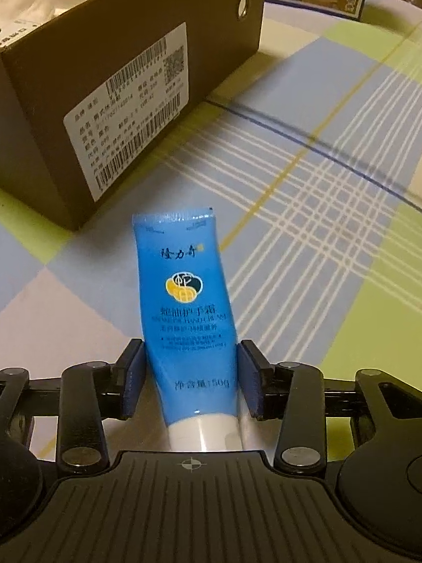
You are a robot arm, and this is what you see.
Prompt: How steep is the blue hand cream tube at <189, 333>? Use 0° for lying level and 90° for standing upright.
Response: 16°.

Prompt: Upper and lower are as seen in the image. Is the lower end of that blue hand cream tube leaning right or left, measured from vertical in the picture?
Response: Right.

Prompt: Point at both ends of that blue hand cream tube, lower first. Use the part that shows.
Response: <206, 455> and <172, 209>

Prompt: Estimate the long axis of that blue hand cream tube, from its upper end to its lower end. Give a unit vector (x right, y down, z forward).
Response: (0.15, 0.97, -0.17)

